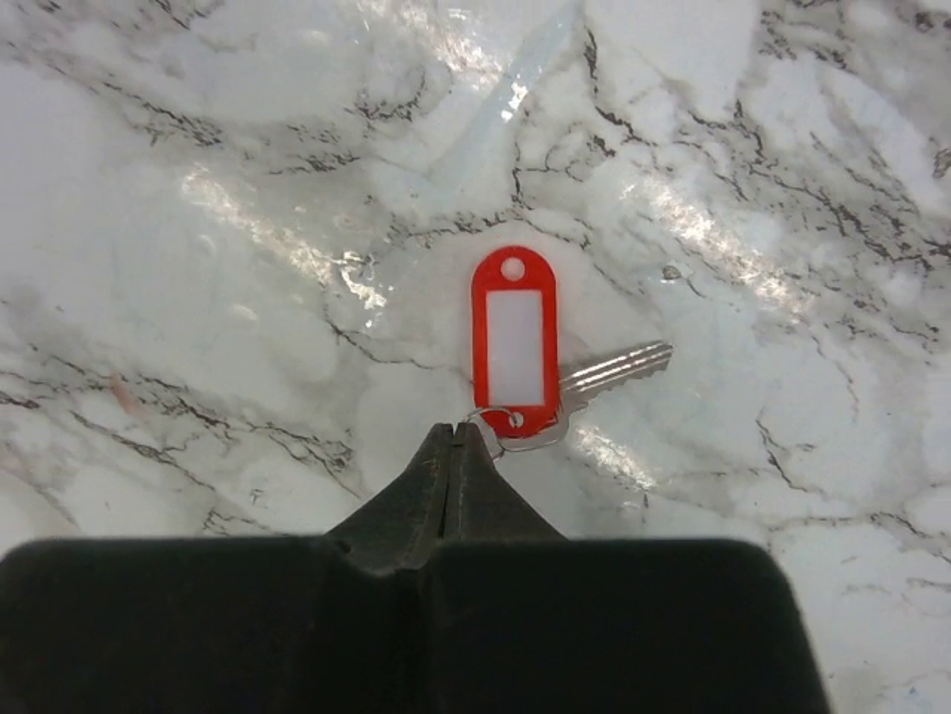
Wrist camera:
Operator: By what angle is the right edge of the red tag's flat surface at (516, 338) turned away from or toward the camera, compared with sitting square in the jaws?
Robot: 4° toward
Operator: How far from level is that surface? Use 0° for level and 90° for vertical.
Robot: 11°
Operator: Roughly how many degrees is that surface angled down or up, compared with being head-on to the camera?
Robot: 5° down
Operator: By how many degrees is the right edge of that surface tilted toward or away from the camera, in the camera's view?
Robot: 1° toward
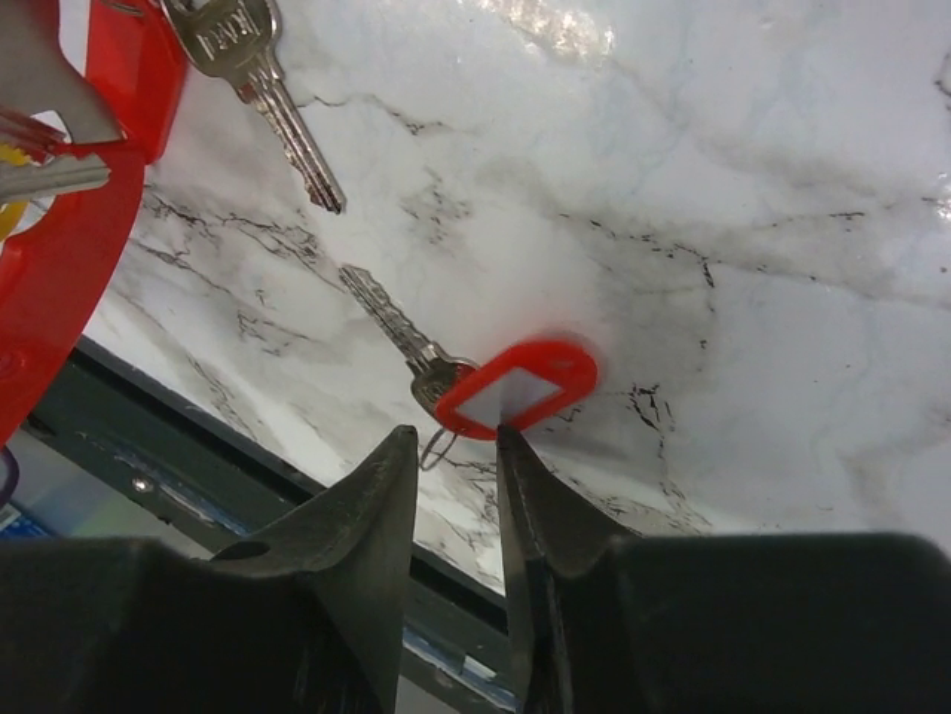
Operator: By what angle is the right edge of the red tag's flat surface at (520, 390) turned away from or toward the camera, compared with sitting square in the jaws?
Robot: 24° toward
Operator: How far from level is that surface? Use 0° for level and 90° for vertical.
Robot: 2°
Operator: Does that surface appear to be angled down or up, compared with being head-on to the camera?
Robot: Down
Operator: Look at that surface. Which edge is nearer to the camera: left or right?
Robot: Right
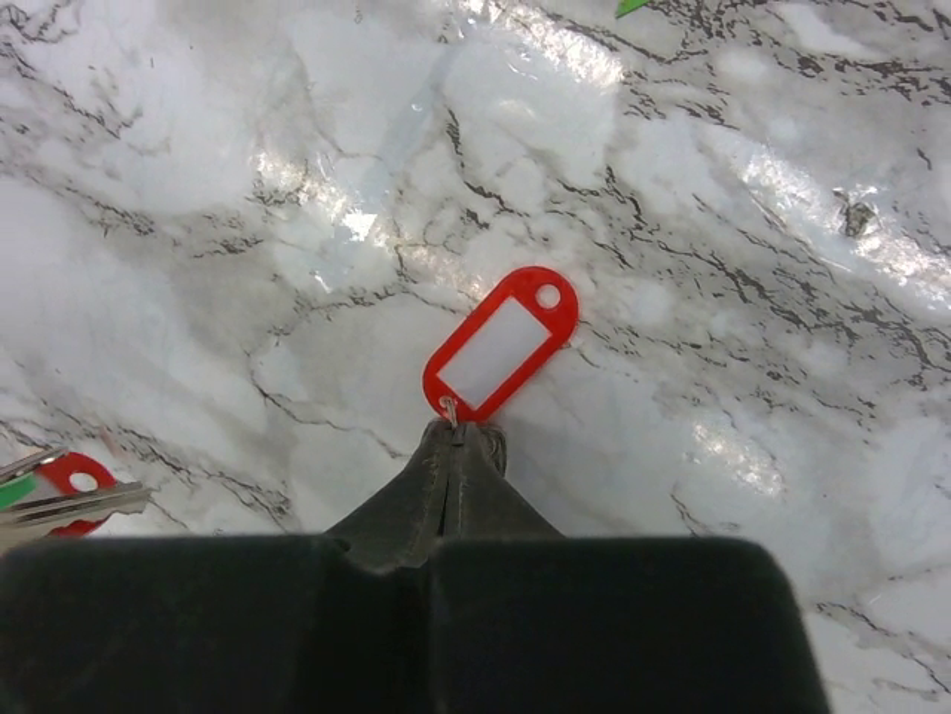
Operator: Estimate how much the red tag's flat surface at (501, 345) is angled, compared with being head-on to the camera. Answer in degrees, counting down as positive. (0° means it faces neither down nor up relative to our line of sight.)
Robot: 17
